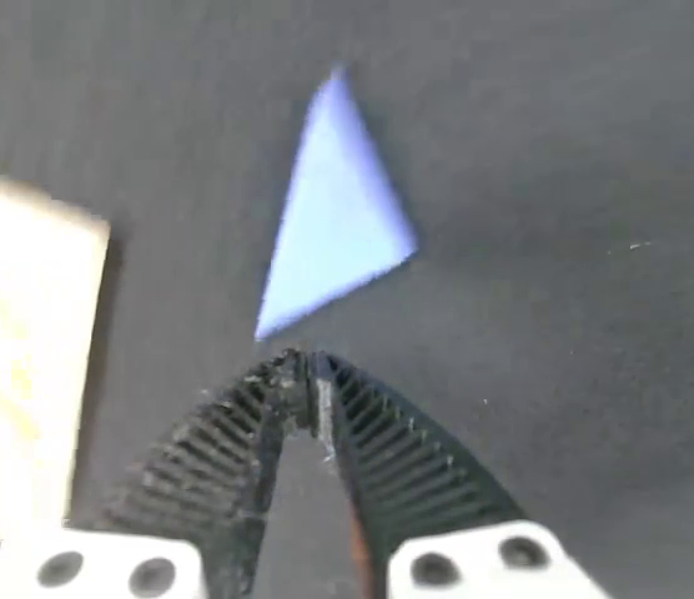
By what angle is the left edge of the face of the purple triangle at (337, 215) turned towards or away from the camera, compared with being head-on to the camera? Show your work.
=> Normal (right, down, forward): [-0.03, 0.47, -0.88]
Result: 2° away from the camera
